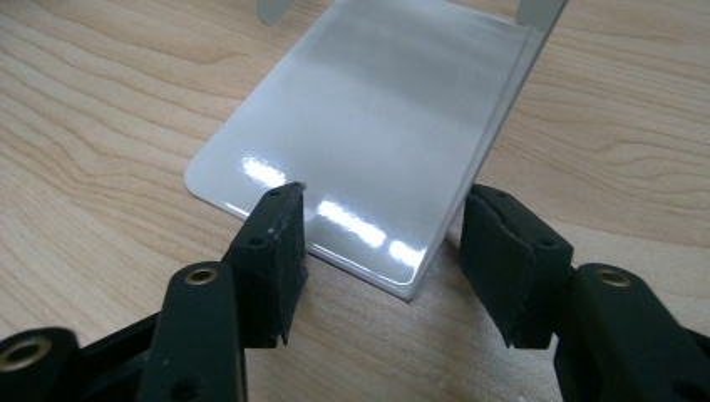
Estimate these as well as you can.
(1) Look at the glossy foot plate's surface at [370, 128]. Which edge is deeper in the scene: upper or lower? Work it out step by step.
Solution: Normal (right, down, forward): x=-0.01, y=-0.49, z=-0.87
Result: upper
